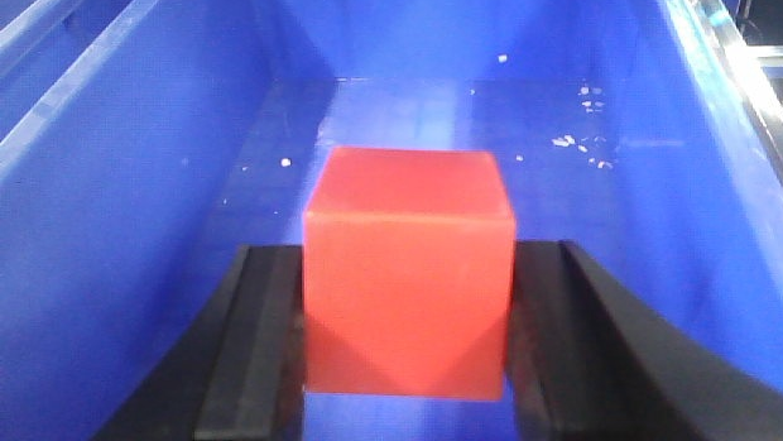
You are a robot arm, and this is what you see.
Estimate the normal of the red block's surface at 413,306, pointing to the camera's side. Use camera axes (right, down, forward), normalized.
(-0.03, 0.49, -0.87)
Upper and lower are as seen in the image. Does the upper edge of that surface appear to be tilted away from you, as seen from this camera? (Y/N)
N
